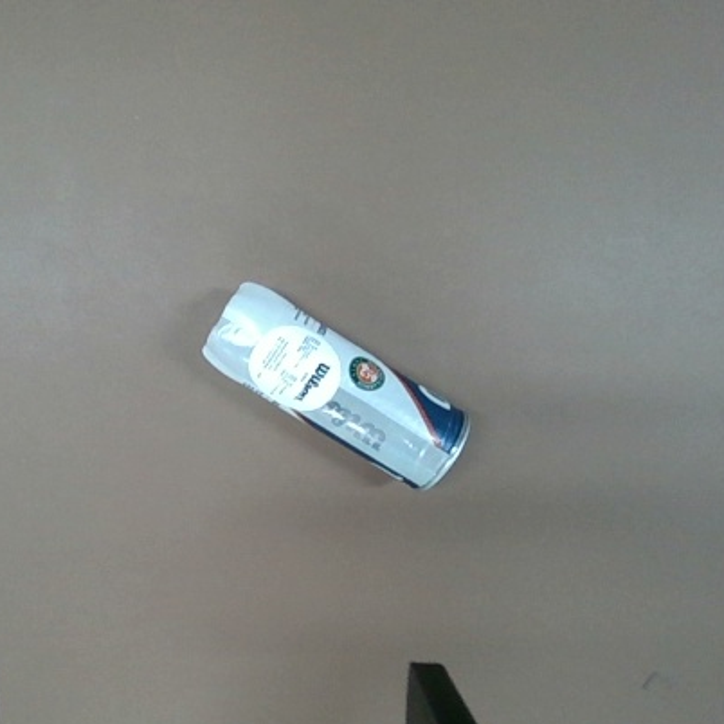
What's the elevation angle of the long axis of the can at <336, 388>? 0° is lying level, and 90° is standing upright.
0°

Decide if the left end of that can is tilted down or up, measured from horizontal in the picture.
Up

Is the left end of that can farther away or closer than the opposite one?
Closer

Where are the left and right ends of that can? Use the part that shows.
<220, 315> and <454, 462>

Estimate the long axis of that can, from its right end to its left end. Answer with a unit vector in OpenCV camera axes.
(-0.83, -0.53, -0.17)

